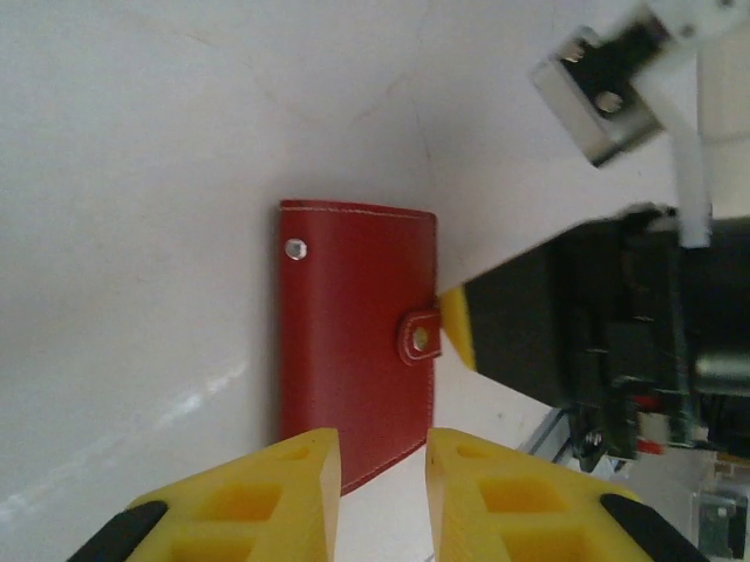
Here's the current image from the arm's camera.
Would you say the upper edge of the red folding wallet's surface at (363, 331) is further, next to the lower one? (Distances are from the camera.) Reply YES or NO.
NO
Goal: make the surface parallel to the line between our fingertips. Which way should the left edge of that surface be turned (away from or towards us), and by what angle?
turn it away from us by 44 deg
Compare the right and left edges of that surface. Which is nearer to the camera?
left
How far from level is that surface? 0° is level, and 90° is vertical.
1 deg
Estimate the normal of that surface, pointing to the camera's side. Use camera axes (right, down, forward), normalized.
x=0.68, y=0.09, z=-0.73
